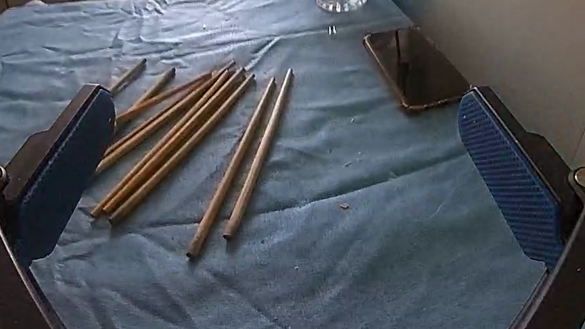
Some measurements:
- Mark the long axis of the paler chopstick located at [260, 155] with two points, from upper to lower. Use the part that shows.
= [292, 70] and [227, 240]
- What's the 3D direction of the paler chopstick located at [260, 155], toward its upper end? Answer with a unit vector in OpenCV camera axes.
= [0.19, -0.70, 0.69]
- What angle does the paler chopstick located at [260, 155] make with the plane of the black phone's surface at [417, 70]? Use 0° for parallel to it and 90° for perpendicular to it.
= 2°
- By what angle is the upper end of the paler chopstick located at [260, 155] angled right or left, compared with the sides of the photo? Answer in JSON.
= {"direction": "right", "degrees": 21}
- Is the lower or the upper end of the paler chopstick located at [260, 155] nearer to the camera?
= Lower
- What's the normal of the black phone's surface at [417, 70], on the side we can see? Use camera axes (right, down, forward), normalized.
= [-0.13, -0.69, -0.71]
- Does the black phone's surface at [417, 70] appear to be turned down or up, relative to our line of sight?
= Up
